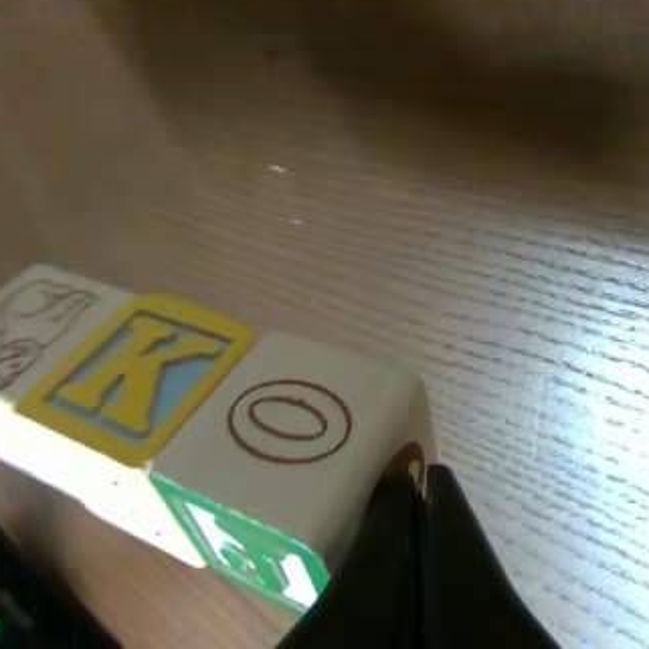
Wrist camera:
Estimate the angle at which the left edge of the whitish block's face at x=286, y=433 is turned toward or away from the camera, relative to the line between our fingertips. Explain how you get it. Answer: Normal (right, down, forward): [-0.20, -0.69, -0.70]
Line between the fingertips: [0.99, 0.01, -0.12]
Result: Away by 7°
